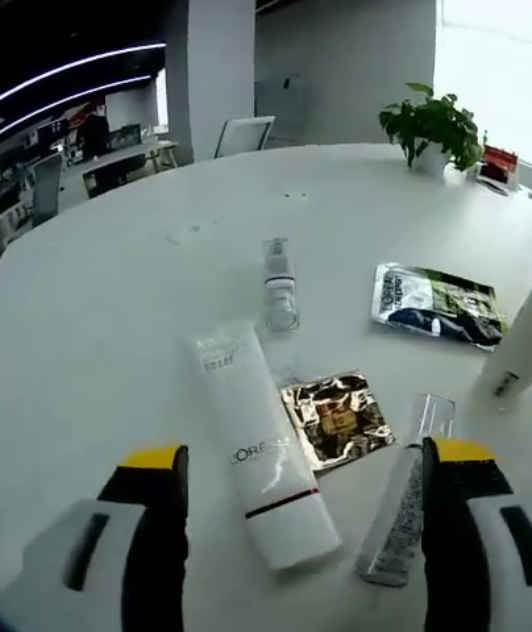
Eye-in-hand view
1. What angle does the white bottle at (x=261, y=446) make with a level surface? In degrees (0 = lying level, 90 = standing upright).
4°
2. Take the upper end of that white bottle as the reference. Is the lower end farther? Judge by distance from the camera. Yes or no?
no
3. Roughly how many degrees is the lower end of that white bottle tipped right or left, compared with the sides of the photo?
right by 19°
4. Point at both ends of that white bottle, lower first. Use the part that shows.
(x=306, y=560) and (x=227, y=325)
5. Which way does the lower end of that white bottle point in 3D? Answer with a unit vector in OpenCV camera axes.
x=0.26, y=0.58, z=-0.77
